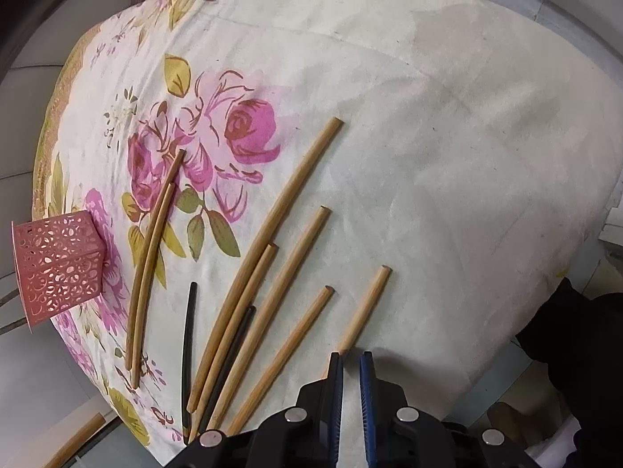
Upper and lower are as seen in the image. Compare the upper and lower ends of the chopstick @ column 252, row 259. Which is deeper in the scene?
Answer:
The lower end
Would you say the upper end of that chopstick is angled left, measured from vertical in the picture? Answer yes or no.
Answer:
No
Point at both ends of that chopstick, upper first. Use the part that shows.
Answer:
column 338, row 119 and column 188, row 410
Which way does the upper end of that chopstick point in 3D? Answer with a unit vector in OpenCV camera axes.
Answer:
(0.51, -0.80, -0.30)
